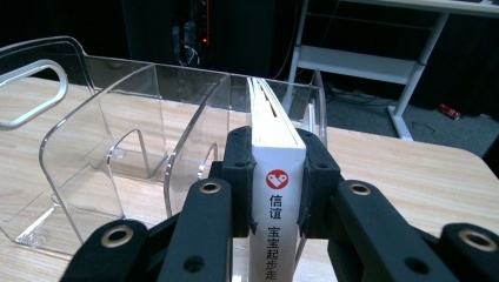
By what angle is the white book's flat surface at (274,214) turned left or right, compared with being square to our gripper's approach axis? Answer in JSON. {"direction": "right", "degrees": 1}
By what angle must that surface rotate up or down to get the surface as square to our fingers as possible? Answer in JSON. {"turn": "none", "degrees": 0}
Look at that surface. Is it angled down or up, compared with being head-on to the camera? down
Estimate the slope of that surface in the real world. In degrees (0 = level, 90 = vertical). 73 deg
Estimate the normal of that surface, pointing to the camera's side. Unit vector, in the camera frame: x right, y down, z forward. (0.03, 0.31, -0.95)
